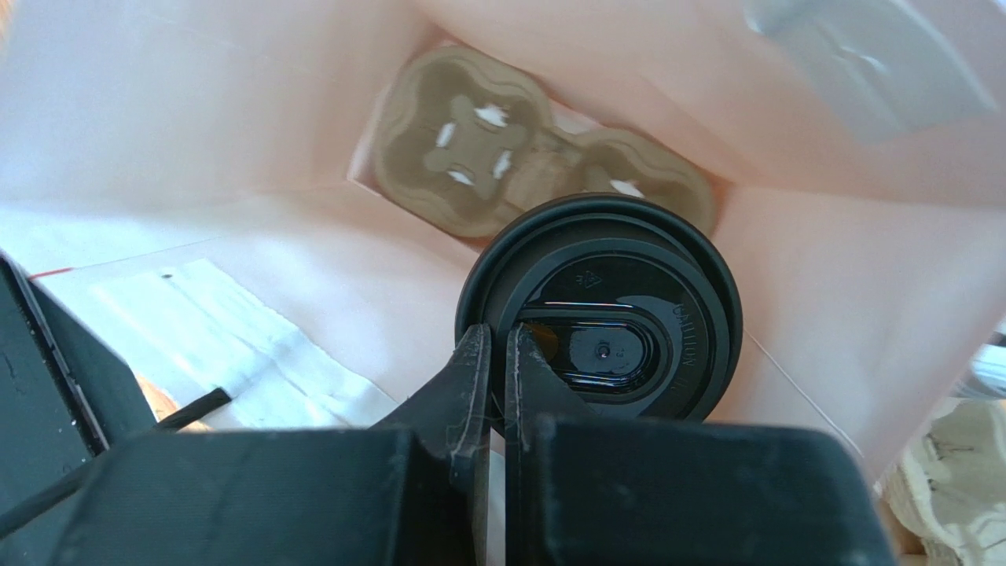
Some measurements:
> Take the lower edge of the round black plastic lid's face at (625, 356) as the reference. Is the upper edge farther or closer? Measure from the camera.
Closer
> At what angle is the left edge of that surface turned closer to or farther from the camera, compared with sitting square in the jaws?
Farther by 2°
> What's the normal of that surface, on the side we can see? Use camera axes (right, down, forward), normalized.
x=-0.03, y=0.21, z=-0.98
